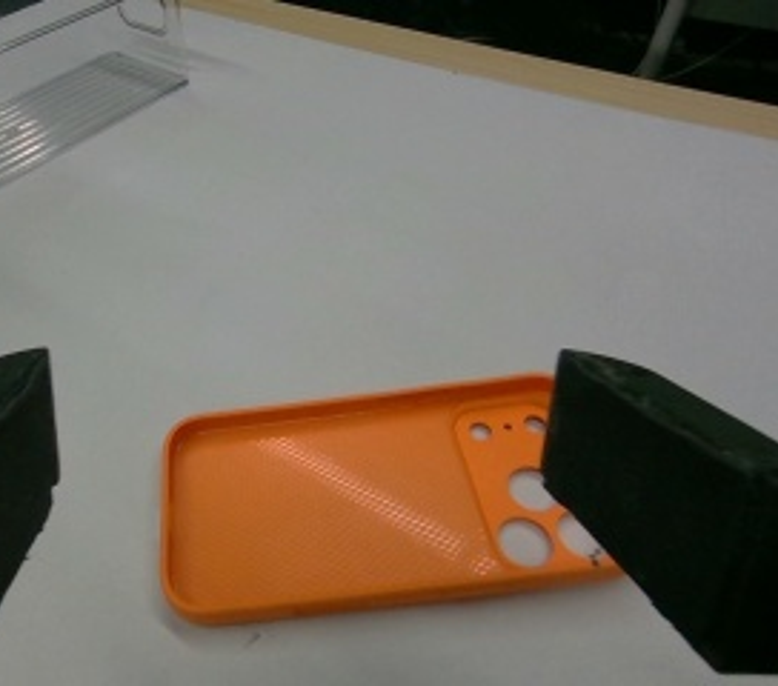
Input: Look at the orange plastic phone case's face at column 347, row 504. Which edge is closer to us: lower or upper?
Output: The lower edge
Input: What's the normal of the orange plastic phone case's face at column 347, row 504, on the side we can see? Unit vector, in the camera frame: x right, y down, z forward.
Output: (0.08, -0.66, -0.75)
